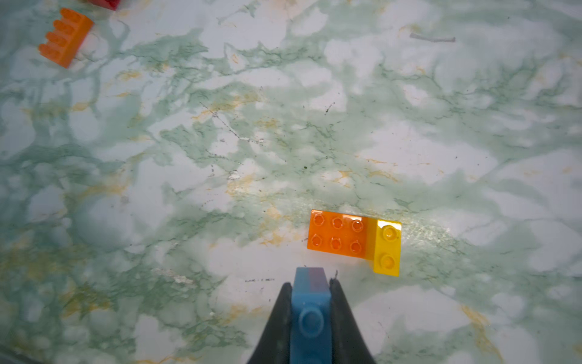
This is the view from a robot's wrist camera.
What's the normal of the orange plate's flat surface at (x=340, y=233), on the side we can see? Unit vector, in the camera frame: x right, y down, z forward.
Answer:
x=-0.21, y=-0.09, z=-0.97
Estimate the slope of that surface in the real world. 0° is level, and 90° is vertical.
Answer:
4 deg
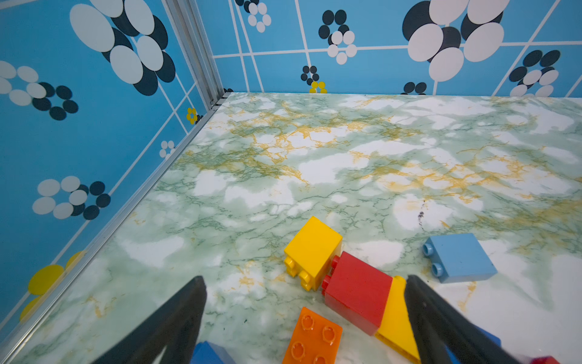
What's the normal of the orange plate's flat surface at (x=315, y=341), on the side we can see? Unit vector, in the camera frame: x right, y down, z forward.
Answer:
x=-0.08, y=-0.67, z=-0.74
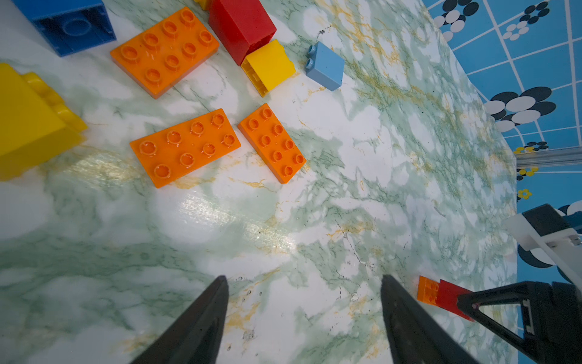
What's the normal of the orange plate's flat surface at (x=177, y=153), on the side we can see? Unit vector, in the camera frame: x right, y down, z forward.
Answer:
x=0.52, y=-0.05, z=-0.85
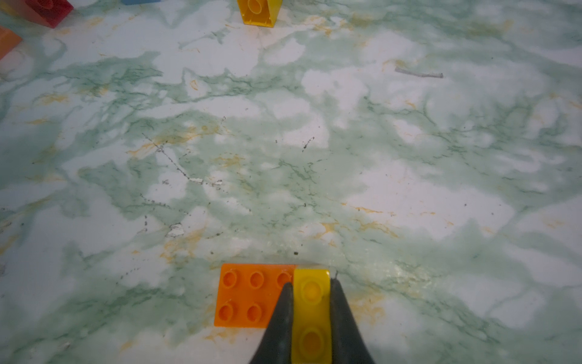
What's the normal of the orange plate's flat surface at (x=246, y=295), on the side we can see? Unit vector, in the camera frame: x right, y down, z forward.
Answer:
x=-0.07, y=-0.27, z=-0.96
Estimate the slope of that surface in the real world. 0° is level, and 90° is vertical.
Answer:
3 deg
